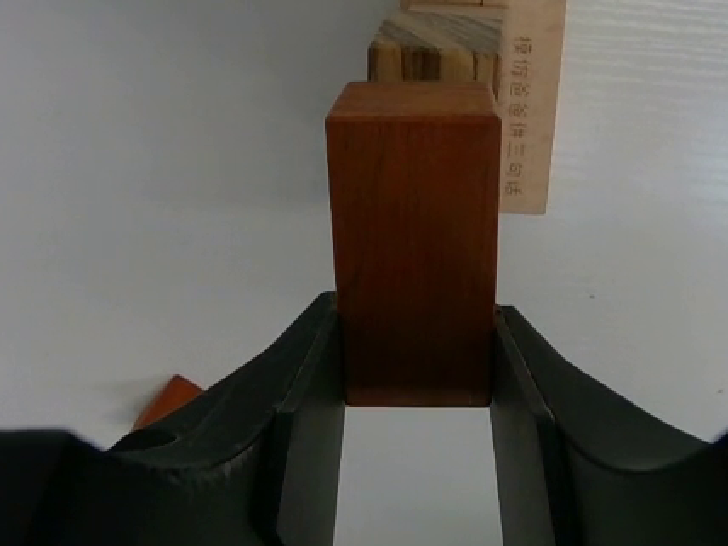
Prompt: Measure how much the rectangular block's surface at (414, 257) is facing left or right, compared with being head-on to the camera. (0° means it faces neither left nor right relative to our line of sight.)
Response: 2 deg left

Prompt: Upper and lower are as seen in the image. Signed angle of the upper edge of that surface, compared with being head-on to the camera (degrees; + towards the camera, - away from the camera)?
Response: 27

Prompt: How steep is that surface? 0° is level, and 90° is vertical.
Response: 10 deg

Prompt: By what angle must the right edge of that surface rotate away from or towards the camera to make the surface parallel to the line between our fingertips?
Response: turn it 2 deg away from the camera

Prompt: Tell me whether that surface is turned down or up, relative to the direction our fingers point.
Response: up

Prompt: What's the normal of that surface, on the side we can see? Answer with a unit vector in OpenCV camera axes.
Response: (-0.11, 0.47, -0.88)

